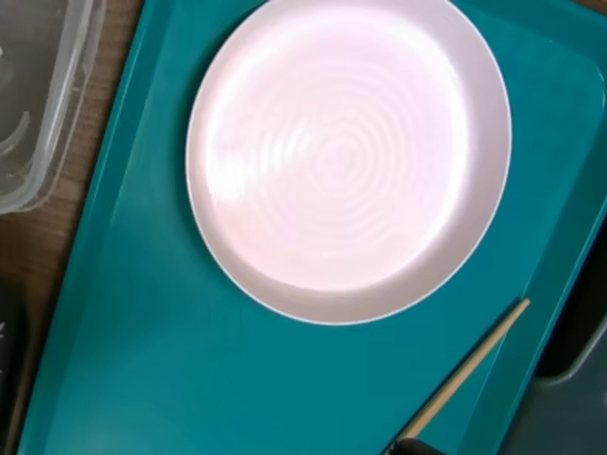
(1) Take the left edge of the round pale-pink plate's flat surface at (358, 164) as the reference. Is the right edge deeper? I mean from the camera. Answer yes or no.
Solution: Yes.
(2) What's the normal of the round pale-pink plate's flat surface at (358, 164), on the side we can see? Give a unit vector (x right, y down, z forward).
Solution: [0.41, 0.12, -0.90]
